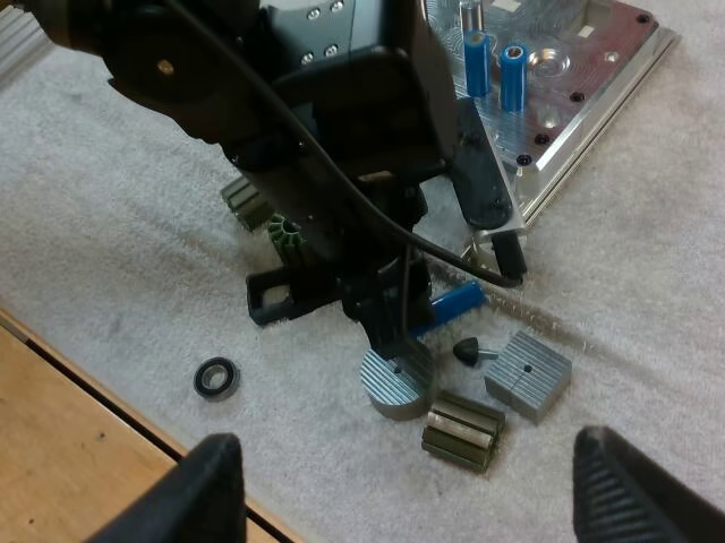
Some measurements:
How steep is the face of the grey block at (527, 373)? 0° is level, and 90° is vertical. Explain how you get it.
Normal (right, down, forward): (-0.16, -0.56, -0.81)
Up: (-0.18, -0.53, -0.83)
Result: 2 degrees
